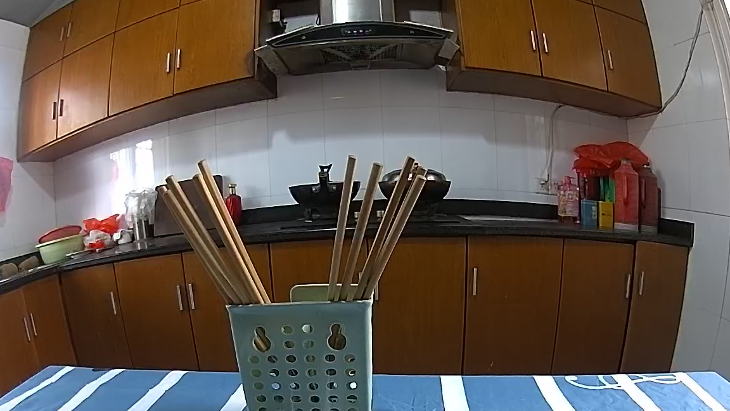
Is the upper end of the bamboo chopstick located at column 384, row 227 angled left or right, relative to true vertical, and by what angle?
22° right
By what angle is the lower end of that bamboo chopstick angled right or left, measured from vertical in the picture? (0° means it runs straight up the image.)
22° left
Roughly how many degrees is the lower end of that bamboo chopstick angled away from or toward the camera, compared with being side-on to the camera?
17° away
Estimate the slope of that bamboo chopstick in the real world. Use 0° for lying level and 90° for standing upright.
64°
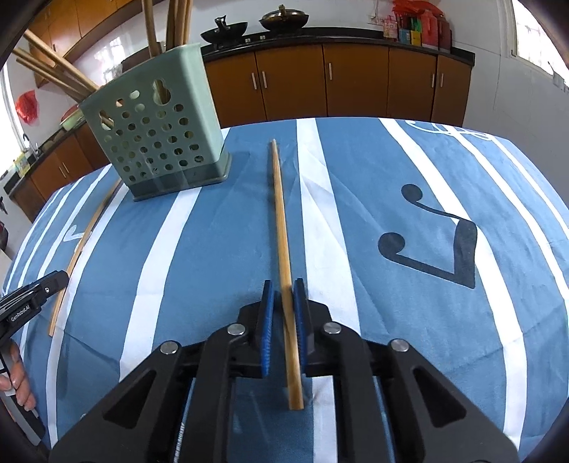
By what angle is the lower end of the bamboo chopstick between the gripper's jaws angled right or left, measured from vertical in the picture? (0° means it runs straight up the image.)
5° right
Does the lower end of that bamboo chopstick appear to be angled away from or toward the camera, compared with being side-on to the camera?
toward
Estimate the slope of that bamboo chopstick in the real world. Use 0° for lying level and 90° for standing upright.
1°
